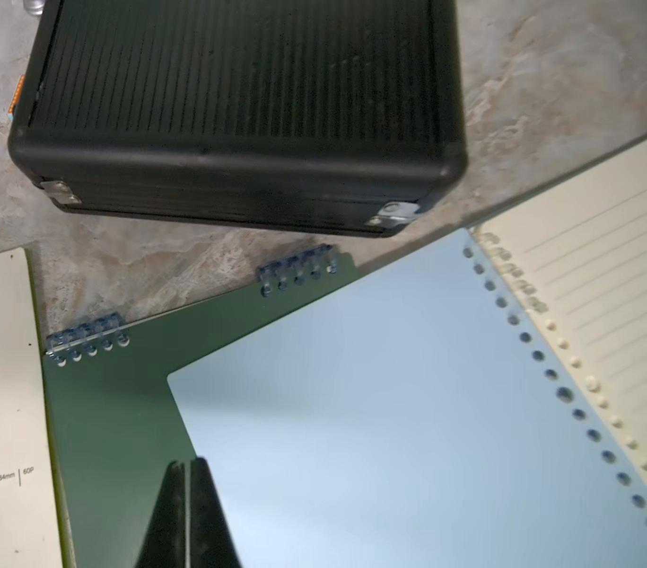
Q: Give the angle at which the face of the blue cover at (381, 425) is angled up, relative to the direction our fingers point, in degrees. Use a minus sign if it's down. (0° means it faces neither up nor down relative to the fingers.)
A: 41
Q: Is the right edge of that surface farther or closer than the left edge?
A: Farther.
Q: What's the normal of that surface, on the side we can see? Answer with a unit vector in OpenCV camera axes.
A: [0.28, -0.26, -0.93]
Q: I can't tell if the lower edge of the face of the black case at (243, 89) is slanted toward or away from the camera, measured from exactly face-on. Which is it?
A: Toward the camera.
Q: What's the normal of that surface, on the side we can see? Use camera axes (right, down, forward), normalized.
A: [0.28, -0.24, -0.93]
